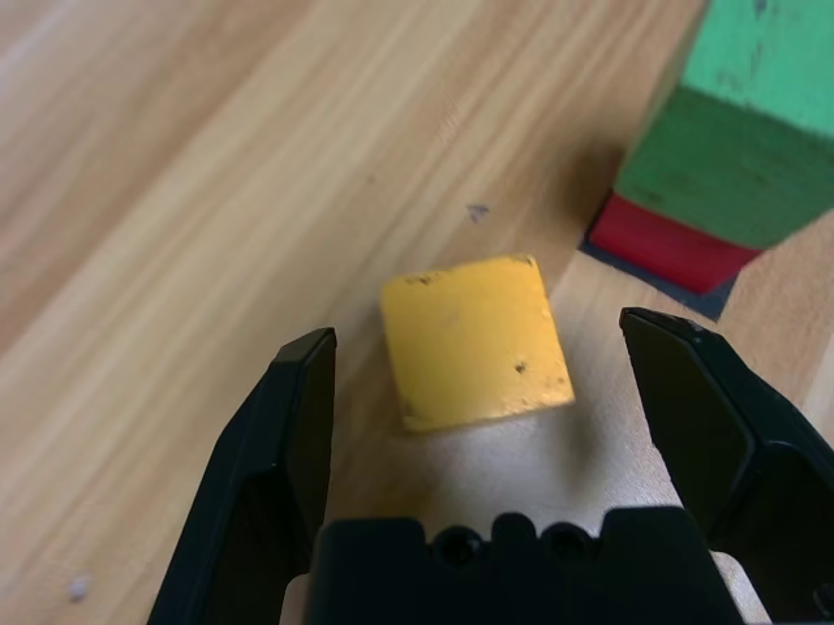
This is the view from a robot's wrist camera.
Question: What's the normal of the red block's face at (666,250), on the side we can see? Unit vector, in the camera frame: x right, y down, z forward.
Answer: (-0.50, 0.84, -0.22)

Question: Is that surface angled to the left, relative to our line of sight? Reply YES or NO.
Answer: YES

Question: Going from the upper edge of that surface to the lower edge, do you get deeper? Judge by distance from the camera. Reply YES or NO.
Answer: YES

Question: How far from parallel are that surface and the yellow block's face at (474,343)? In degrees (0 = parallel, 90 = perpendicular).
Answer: 88 deg.

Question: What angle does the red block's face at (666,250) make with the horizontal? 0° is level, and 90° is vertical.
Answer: 87 deg.

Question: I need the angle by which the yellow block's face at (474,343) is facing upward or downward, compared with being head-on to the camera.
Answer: 14 deg up.

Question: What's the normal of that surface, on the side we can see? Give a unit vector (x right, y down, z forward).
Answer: (-0.01, -0.30, -0.95)

